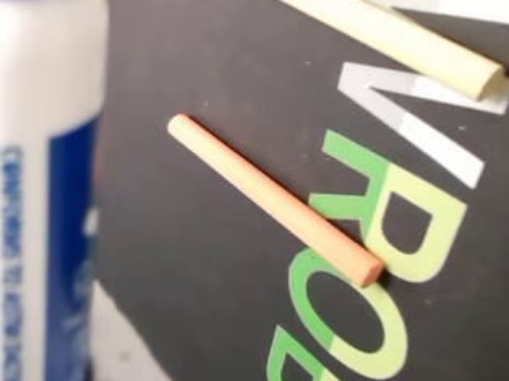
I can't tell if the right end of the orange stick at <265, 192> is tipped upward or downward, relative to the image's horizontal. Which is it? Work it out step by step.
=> Ends: right <375, 279>; left <172, 118>
Result: Down.
